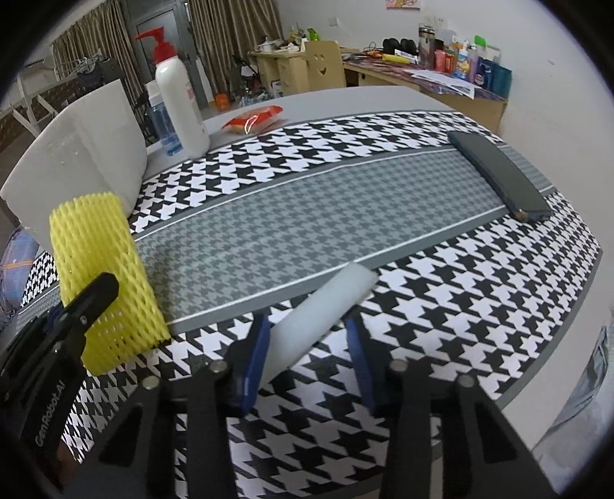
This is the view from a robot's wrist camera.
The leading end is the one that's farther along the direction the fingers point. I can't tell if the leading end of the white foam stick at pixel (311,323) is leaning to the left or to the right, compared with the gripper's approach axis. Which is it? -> right
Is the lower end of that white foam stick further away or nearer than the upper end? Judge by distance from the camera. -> nearer
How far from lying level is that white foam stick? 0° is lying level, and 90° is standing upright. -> 2 deg
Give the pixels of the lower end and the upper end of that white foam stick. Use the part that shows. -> (253,379) and (366,264)
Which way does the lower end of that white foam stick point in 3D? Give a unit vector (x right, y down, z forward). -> (-0.69, 0.64, -0.34)
